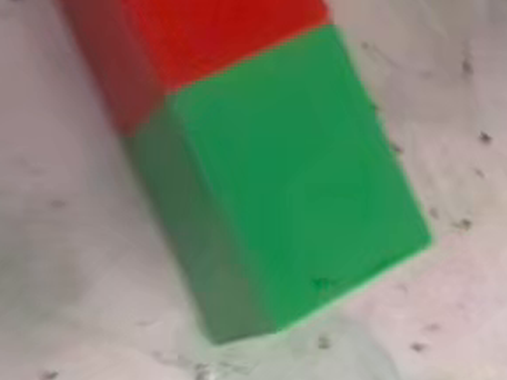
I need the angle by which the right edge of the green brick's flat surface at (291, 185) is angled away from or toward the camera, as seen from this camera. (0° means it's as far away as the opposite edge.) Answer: 20° away
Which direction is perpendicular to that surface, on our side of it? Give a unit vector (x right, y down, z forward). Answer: x=0.31, y=-0.14, z=-0.94
